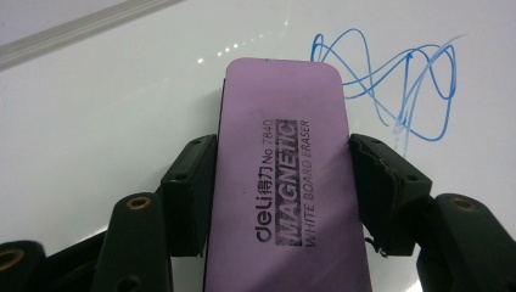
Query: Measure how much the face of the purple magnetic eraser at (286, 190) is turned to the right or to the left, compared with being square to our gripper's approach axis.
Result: right by 3°
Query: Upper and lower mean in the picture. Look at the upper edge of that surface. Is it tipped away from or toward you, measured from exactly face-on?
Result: away
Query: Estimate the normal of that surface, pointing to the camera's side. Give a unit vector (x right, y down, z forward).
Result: [0.03, -0.41, -0.91]
